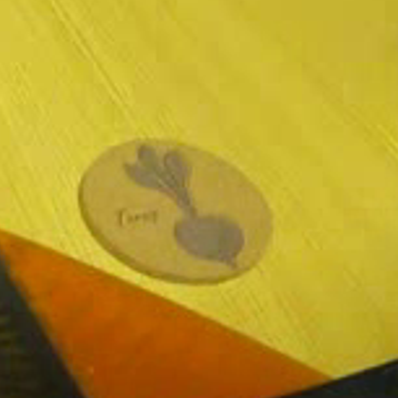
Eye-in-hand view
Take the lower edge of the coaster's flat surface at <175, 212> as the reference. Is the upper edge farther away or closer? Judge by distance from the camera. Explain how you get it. Normal (right, down, forward): x=0.42, y=-0.64, z=-0.64
Result: Farther away.
